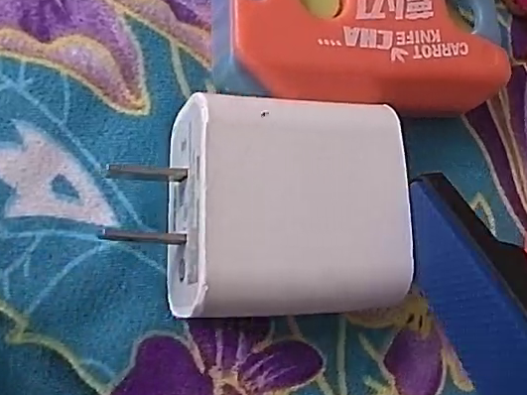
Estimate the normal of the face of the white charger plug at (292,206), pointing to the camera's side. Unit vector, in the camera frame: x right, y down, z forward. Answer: [0.33, -0.16, -0.93]
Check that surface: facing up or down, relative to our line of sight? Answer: up
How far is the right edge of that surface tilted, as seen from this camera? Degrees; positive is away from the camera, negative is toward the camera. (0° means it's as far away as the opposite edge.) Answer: 22
